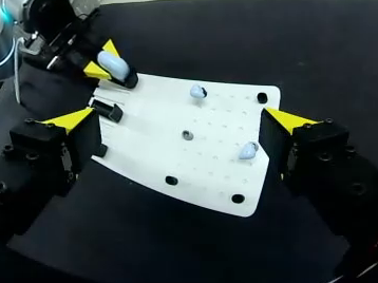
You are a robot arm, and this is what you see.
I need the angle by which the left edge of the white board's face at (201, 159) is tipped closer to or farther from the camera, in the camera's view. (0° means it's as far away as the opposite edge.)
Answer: Farther from the camera by 18°
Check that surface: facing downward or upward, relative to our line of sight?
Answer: Upward
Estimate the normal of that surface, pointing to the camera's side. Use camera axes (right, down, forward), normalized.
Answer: (-0.35, -0.25, -0.90)
